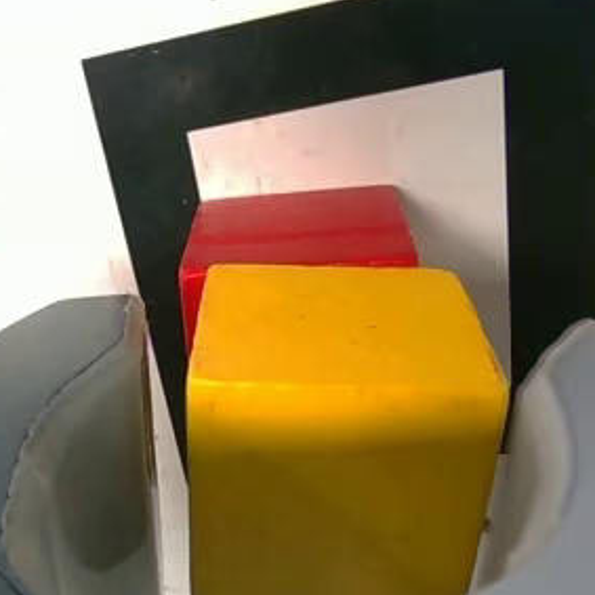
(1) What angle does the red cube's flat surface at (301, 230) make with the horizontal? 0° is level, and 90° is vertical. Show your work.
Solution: Normal (right, down, forward): (-0.04, -0.91, -0.42)
Up: (0.01, 0.41, -0.91)
Result: 89°
